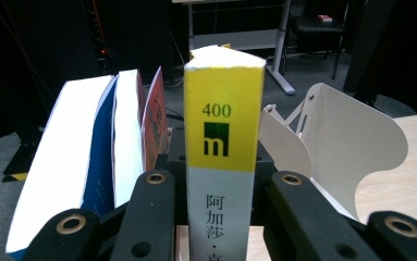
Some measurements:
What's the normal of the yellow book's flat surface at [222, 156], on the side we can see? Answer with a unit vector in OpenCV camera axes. (-0.04, 0.37, -0.93)
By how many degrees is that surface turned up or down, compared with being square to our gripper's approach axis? 4 deg down.
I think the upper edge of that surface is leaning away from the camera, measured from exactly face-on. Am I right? No.
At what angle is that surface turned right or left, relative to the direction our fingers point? 7 deg left.
